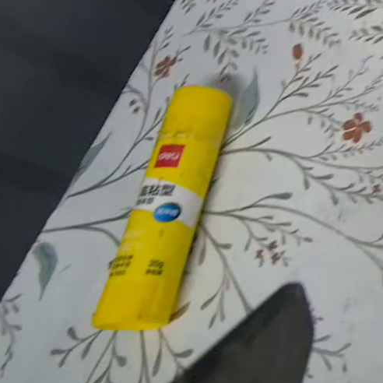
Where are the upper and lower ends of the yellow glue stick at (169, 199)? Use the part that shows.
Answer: (204, 87) and (129, 329)
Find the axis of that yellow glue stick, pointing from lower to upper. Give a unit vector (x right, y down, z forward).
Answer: (0.18, -0.95, 0.25)
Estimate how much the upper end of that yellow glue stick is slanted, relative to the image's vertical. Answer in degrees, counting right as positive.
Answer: 17
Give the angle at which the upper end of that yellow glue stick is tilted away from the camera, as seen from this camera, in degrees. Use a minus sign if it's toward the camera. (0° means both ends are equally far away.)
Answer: 14
